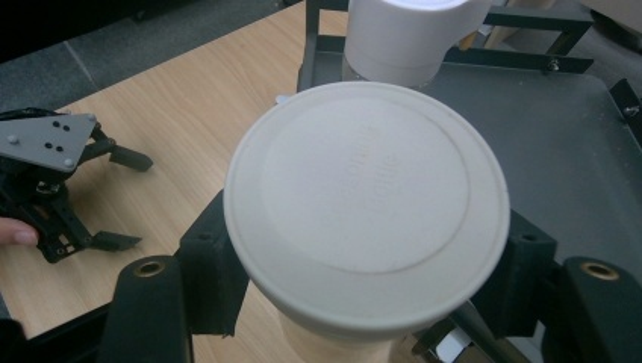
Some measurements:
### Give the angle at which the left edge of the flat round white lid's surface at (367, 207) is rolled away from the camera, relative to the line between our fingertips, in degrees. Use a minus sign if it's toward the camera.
1

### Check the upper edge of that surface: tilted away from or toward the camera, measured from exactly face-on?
Away

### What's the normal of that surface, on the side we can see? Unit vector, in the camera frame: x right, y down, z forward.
(0.00, -0.51, -0.86)

